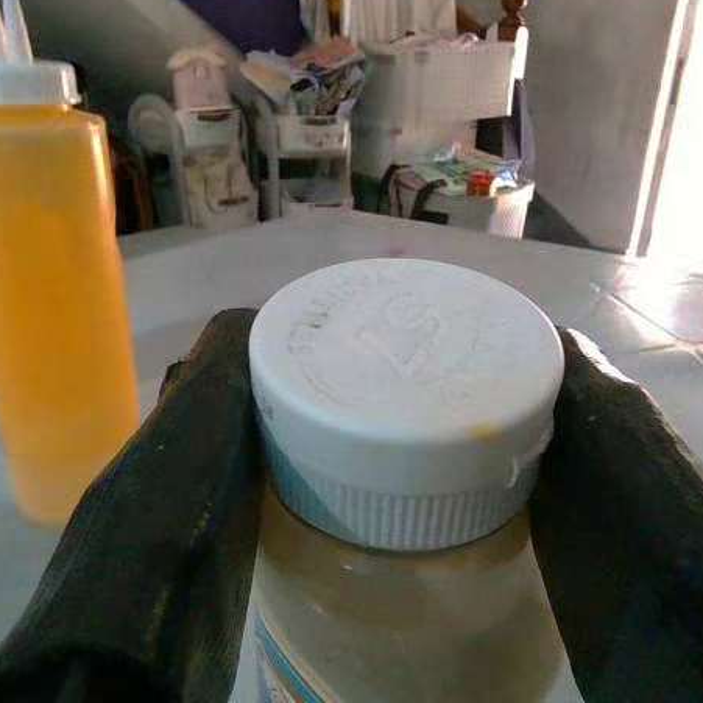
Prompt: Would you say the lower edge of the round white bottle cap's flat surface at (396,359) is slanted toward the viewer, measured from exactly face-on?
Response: Yes.

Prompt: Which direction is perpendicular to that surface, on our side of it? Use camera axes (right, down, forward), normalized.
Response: x=0.03, y=-0.83, z=-0.56

